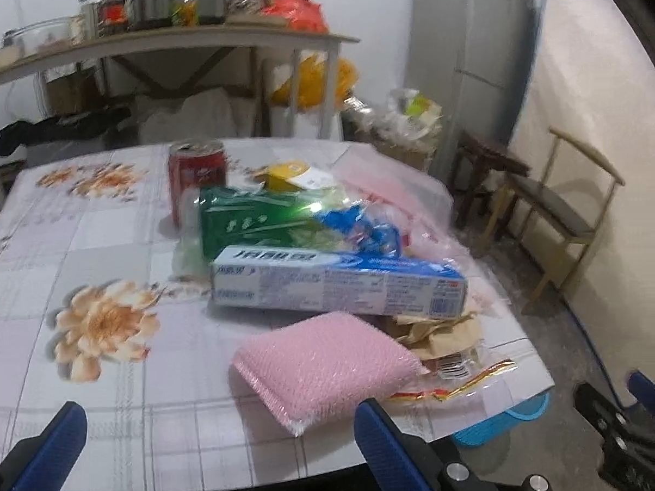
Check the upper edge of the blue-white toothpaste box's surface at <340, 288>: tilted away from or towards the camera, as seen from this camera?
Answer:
Towards.
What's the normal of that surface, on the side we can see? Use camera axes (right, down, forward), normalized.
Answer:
[0.06, 0.14, -0.99]
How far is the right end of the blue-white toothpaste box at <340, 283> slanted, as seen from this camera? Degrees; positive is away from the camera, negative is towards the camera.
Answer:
6
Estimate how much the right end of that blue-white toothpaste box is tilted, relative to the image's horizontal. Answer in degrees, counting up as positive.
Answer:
-5
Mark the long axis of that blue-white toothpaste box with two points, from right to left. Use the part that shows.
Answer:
<466, 296> and <211, 273>
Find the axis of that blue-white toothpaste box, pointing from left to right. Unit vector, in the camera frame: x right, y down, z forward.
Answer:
[1.00, 0.06, 0.04]
